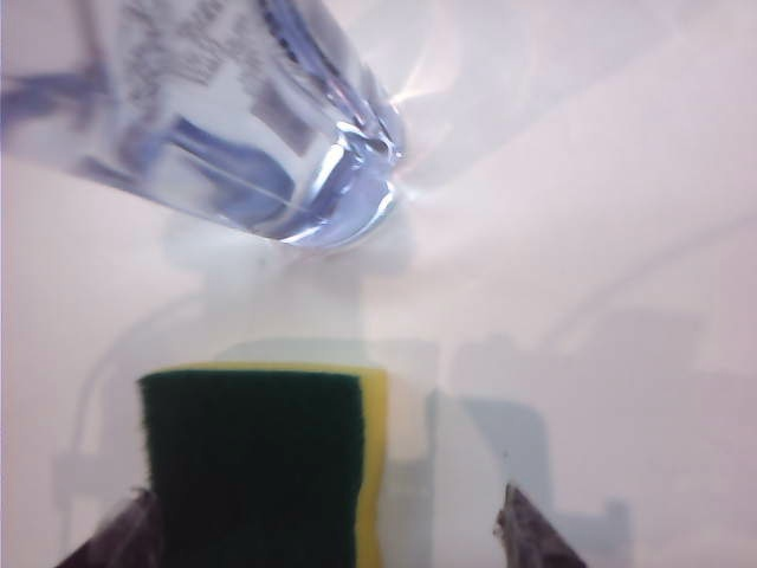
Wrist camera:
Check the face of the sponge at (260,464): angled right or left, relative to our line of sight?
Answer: Left
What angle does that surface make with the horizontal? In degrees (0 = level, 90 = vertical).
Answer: 3 deg
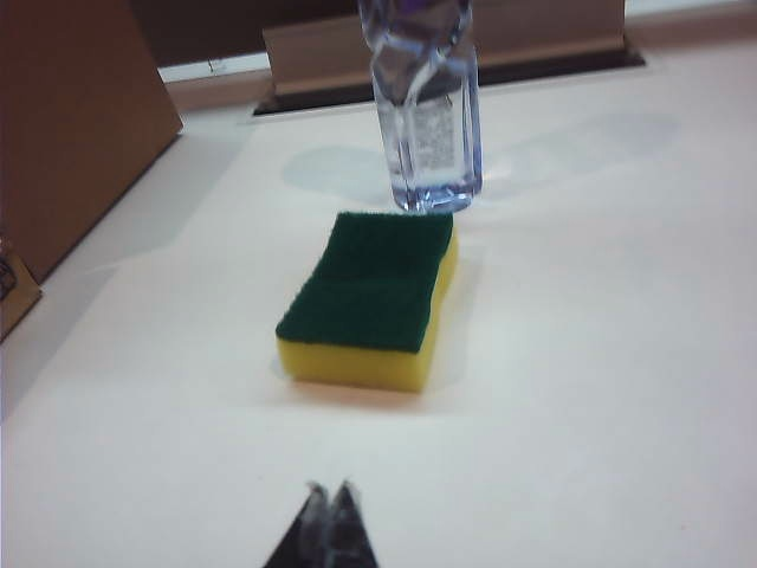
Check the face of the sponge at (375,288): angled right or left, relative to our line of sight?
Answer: Left
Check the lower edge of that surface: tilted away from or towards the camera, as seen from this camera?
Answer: Towards
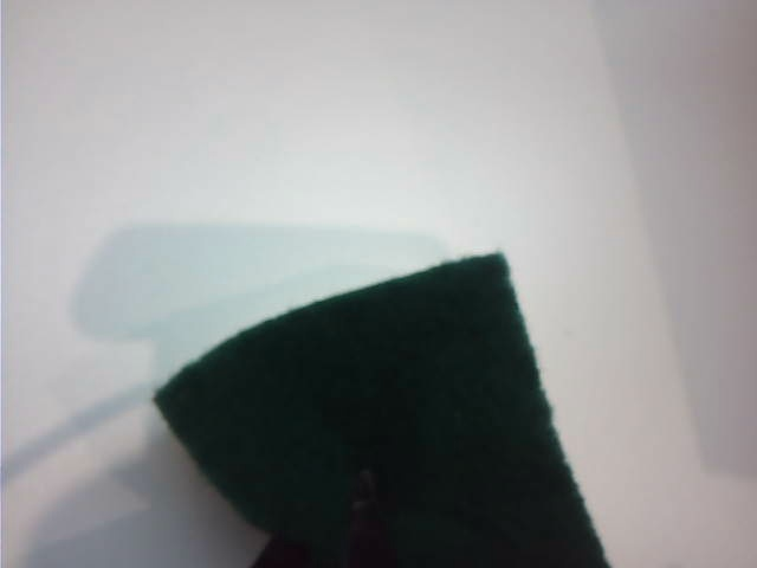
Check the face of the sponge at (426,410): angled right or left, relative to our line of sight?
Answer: Right
